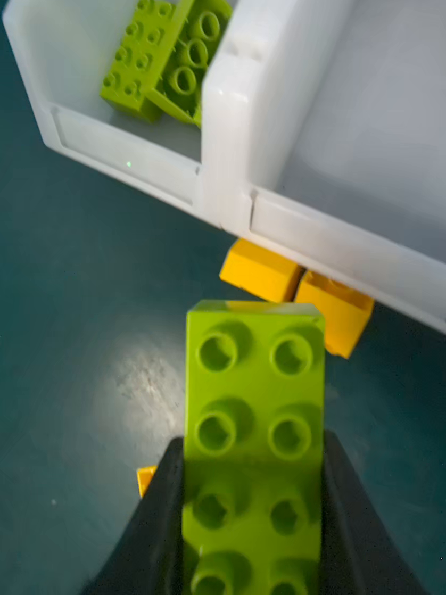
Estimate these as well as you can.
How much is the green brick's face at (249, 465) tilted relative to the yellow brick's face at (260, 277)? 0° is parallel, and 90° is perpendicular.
15°.
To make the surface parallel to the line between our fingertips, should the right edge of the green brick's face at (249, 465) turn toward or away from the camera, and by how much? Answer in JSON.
{"turn": "away", "degrees": 1}
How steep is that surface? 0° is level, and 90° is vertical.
16°.
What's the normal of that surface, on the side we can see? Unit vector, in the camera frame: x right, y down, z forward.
x=-0.04, y=0.04, z=-1.00
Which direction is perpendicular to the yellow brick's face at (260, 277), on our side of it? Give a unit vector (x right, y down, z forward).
x=-0.29, y=0.01, z=-0.96
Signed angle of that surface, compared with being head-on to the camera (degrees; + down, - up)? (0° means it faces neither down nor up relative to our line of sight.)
-3
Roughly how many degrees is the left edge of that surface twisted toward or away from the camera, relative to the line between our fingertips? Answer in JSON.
{"direction": "away", "degrees": 16}
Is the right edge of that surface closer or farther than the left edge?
Closer.
